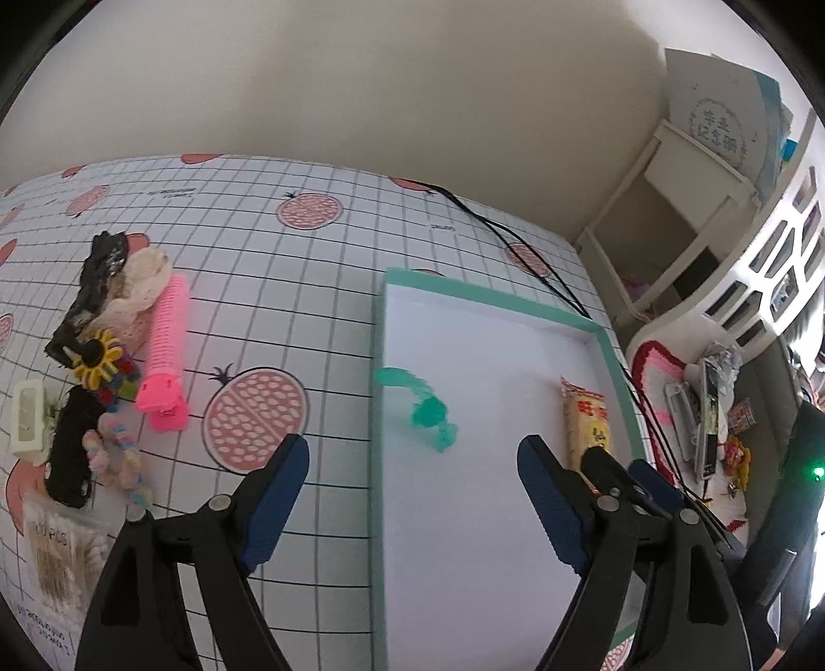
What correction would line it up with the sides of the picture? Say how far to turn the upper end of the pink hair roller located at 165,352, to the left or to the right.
turn it 6 degrees to the left
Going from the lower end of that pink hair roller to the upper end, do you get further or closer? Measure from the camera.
further
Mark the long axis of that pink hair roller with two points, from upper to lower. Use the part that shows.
178,273 and 162,431
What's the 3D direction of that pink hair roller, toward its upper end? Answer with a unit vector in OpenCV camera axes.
[-0.31, -0.82, 0.49]
